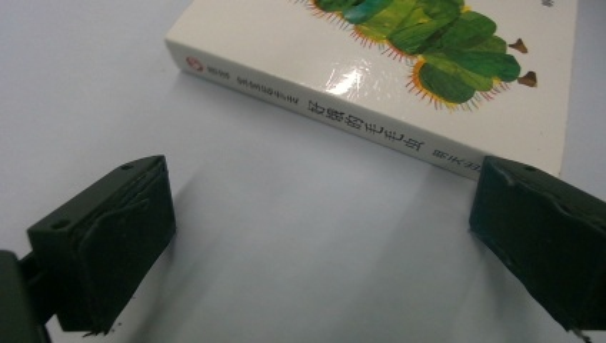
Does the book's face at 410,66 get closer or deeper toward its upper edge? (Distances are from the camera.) deeper
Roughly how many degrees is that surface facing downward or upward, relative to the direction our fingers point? upward by 41°
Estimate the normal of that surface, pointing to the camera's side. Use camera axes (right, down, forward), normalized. (0.01, -0.39, -0.92)
